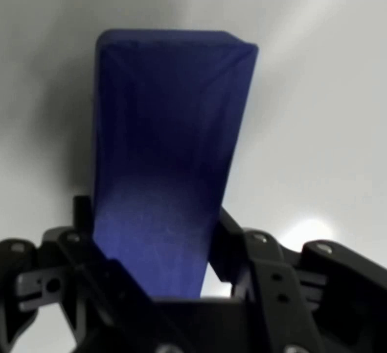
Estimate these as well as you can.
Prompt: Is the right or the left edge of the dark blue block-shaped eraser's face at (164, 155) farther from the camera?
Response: right

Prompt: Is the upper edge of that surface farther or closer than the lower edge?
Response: closer

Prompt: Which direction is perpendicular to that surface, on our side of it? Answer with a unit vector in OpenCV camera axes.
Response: x=0.25, y=0.39, z=-0.89

